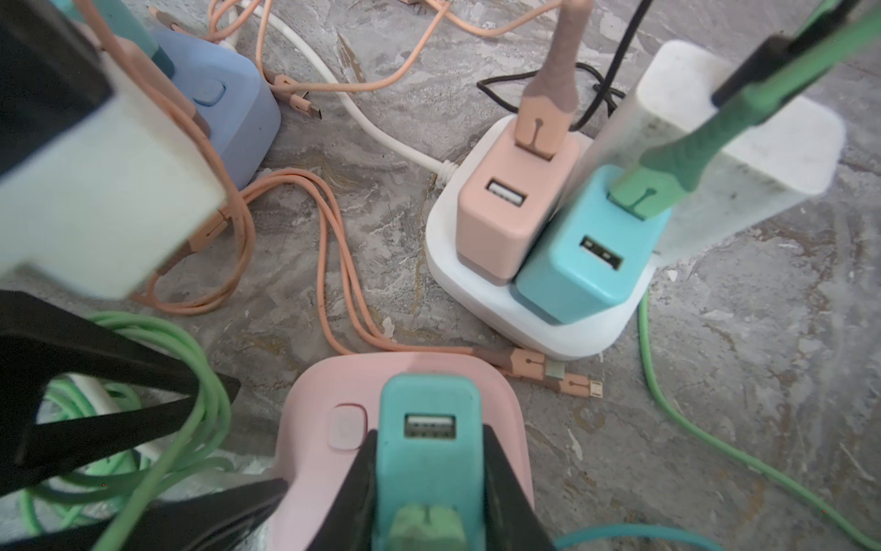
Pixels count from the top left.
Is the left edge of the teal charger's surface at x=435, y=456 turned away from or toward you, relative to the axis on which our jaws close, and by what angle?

3 deg away

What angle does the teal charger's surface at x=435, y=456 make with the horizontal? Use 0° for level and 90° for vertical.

1 deg

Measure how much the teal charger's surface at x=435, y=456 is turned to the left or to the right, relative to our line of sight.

0 deg

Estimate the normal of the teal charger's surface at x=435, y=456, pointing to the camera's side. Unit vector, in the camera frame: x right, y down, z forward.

x=0.02, y=-0.27, z=-0.96

